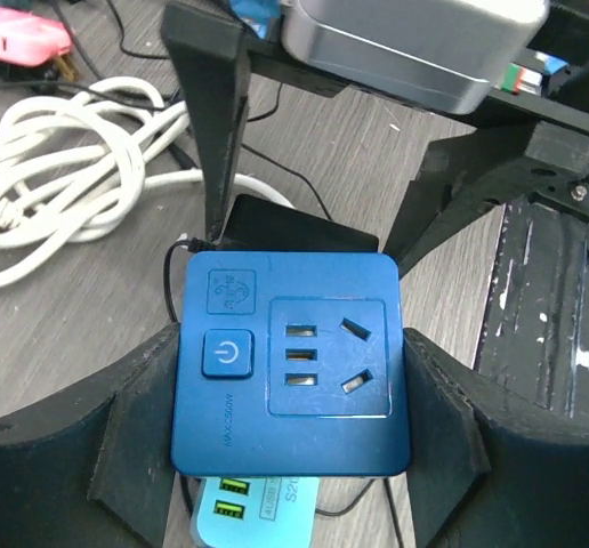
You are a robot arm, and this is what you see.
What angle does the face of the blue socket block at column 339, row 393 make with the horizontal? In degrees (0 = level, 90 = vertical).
13°.
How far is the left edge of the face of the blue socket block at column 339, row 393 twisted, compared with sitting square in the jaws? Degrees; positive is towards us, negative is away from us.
3
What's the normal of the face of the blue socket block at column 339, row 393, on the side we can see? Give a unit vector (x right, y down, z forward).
(0.04, -0.28, -0.96)
